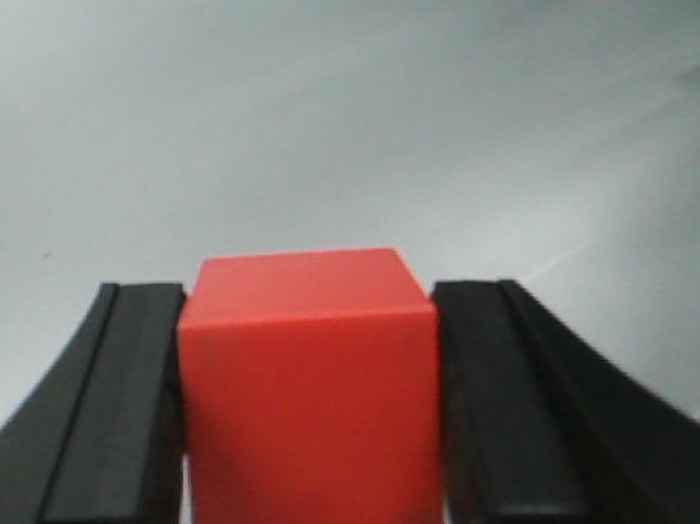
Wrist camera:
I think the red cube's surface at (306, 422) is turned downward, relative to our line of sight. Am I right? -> yes
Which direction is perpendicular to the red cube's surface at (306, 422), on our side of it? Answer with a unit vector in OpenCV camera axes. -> x=0.04, y=0.39, z=-0.92
